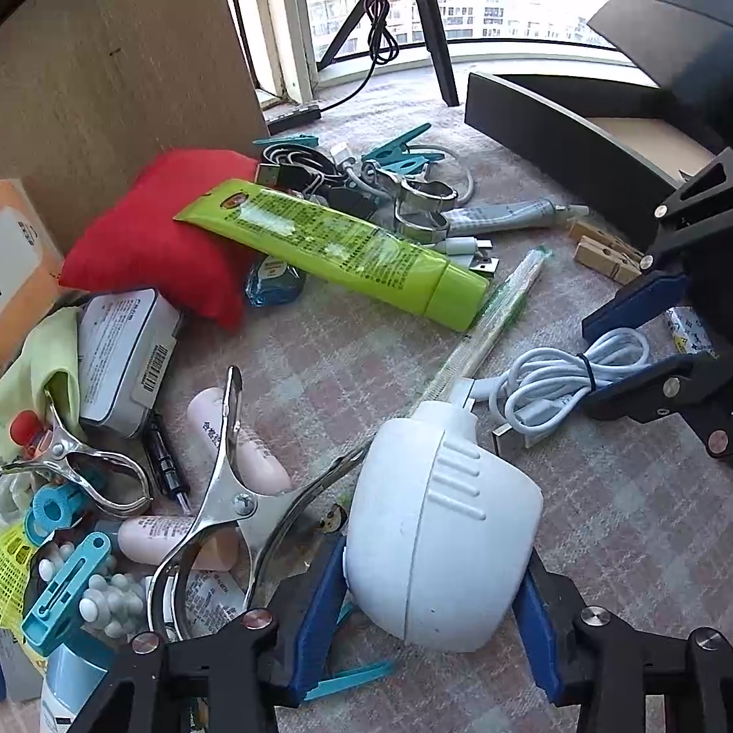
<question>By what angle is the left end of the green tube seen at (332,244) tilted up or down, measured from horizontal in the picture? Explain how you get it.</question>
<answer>Ends: left (184,192); right (477,312)
Result: Up by 22°.</answer>
